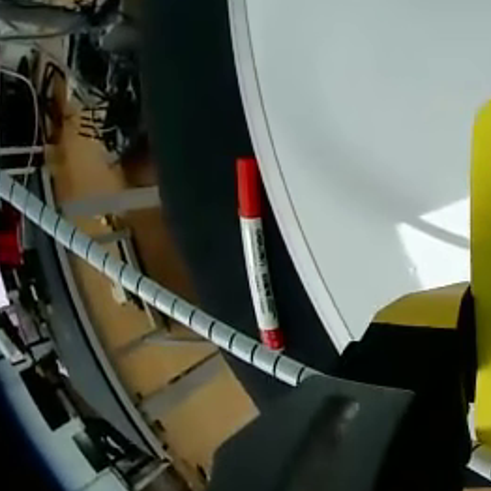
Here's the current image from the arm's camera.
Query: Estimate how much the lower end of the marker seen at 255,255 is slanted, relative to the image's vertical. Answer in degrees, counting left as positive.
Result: -8
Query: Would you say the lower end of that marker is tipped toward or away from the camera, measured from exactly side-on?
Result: Away
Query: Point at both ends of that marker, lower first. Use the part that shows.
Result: 275,350 and 247,158
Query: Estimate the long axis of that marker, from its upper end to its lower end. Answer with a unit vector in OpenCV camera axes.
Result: [0.09, 0.95, 0.29]
